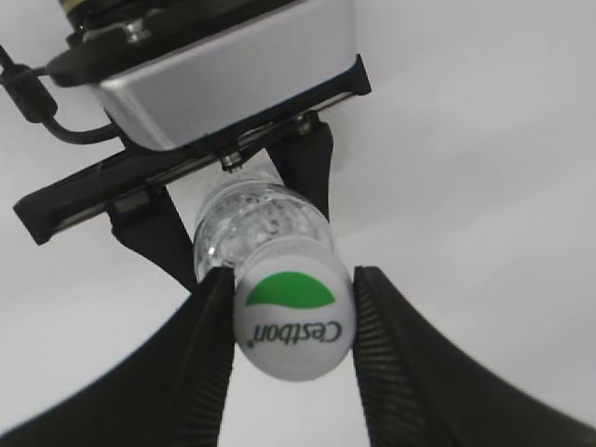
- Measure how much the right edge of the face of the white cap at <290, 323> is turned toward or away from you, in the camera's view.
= 8 degrees toward me
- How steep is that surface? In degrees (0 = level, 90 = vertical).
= 12 degrees
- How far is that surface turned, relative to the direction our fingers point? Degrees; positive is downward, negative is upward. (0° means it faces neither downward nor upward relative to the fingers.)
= -18
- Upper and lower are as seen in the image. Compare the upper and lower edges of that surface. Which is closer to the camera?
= the upper edge
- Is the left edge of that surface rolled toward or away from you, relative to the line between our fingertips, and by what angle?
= 8 degrees away from me
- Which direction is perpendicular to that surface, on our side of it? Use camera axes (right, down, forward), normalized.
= x=-0.11, y=0.15, z=-0.98
